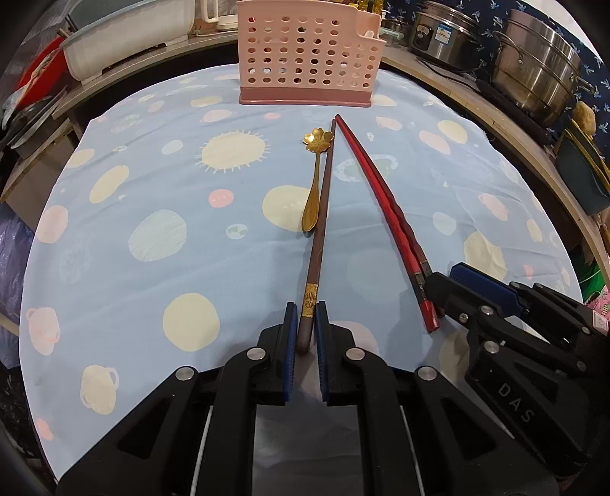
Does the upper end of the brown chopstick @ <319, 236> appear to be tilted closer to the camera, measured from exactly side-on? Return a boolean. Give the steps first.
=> Ends: upper <334, 119>; lower <301, 354>
Axis, lower to upper (right, down, forward): (0.14, -0.83, 0.54)
Result: false
